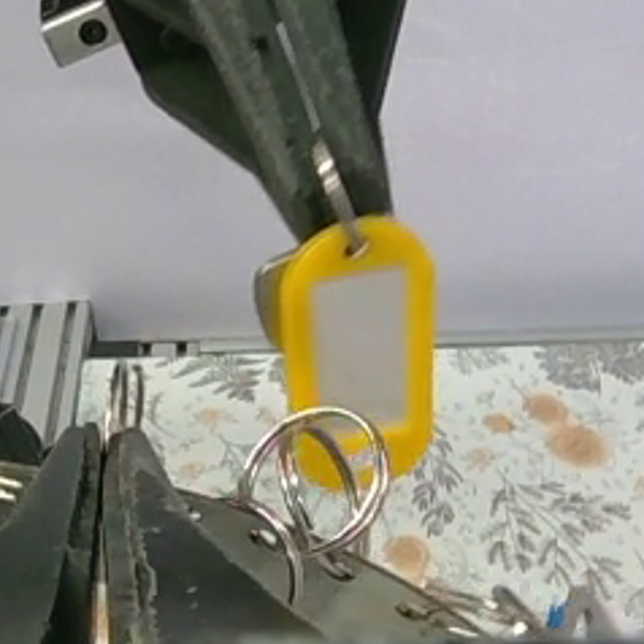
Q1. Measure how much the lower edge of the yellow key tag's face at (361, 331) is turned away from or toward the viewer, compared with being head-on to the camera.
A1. 26 degrees away from the viewer

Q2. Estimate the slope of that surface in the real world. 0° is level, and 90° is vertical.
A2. 77 degrees

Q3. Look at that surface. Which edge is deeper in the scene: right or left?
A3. the right edge

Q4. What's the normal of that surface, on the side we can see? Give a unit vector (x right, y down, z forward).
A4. (0.26, 0.40, -0.88)

